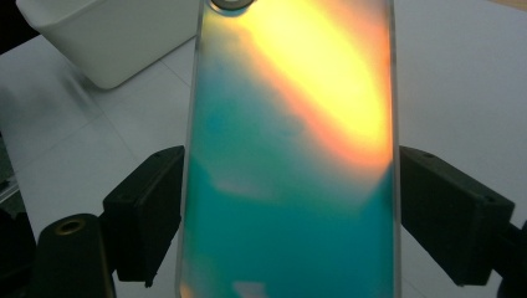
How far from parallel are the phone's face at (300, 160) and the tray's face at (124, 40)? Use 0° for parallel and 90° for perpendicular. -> 72°
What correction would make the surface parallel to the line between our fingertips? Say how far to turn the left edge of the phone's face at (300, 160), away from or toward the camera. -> turn it 4° toward the camera
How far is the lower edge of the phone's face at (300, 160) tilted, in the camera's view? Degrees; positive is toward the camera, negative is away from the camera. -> 3
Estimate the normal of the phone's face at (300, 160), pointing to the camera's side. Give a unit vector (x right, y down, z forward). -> (-0.06, -0.10, -0.99)
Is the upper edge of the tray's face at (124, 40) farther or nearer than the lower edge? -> nearer
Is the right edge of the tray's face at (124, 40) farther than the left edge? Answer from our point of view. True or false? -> true
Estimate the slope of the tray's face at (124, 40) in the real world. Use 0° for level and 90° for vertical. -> 85°
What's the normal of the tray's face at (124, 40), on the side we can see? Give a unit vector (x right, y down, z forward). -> (0.62, 0.66, -0.42)
